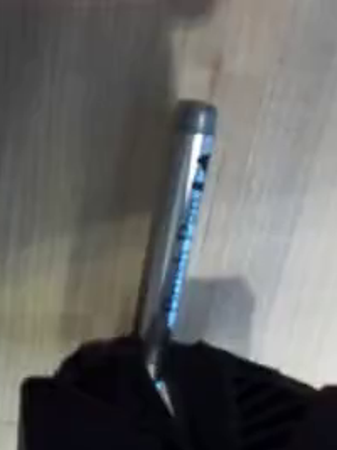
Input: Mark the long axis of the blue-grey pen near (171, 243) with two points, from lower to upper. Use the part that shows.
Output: (143, 375) and (201, 101)
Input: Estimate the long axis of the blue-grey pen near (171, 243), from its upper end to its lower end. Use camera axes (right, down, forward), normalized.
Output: x=-0.18, y=0.97, z=0.16
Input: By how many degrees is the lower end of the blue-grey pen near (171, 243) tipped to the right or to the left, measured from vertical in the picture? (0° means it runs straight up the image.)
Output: 12 degrees to the left
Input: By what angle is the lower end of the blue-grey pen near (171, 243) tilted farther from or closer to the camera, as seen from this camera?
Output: 11 degrees farther from the camera
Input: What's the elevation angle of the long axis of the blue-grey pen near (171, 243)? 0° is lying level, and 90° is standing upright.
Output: 0 degrees
